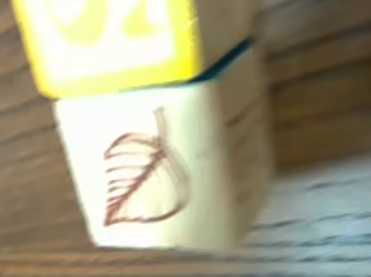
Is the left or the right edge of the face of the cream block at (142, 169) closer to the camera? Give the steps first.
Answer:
Normal (right, down, forward): x=-0.32, y=0.32, z=-0.89
Result: The right edge.
